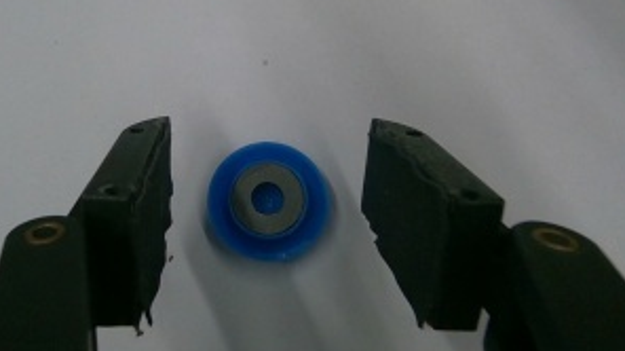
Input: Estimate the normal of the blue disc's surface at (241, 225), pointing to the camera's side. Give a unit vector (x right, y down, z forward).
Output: x=0.02, y=-0.22, z=-0.98
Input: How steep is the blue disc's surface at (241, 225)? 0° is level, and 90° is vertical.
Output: 5 deg
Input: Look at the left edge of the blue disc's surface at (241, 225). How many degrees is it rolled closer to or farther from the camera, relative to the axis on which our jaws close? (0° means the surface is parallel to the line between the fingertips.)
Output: 10 deg farther from the camera
